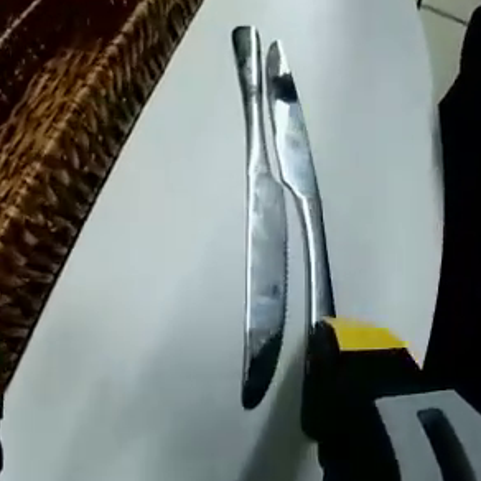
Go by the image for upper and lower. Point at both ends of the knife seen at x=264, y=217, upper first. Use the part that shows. x=244, y=26 and x=259, y=407
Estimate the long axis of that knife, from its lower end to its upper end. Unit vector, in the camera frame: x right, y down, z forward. x=-0.01, y=-0.95, z=0.31
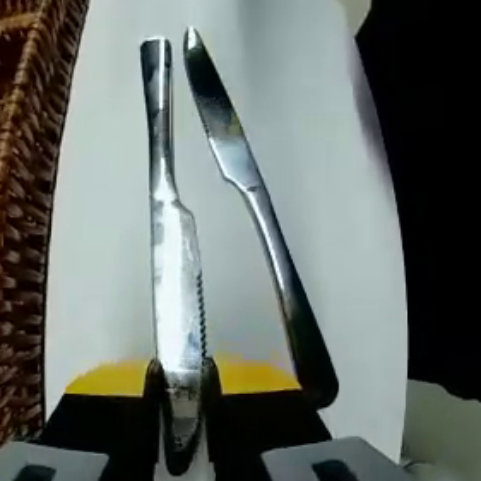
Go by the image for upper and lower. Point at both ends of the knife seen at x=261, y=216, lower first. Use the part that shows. x=326, y=406 and x=180, y=32
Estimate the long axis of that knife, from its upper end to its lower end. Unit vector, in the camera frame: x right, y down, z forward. x=0.34, y=0.93, z=-0.16
